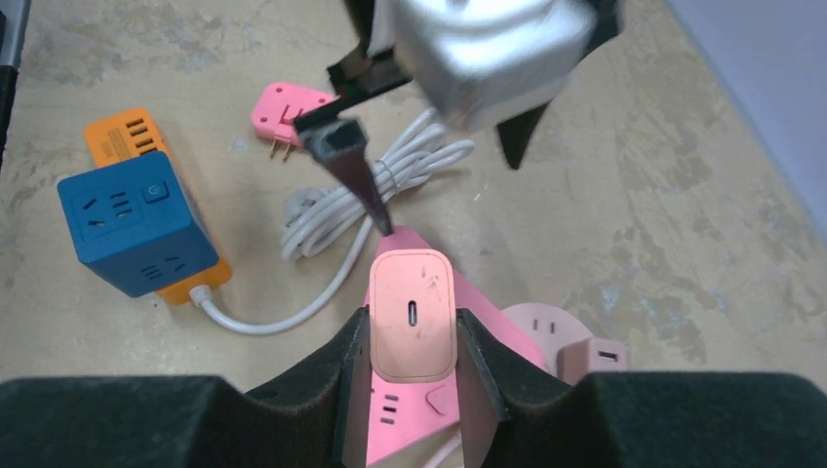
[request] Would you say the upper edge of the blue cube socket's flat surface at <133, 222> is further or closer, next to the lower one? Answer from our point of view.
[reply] Further.
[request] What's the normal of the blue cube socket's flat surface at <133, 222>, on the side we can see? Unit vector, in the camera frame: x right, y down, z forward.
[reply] [0.15, -0.43, -0.89]
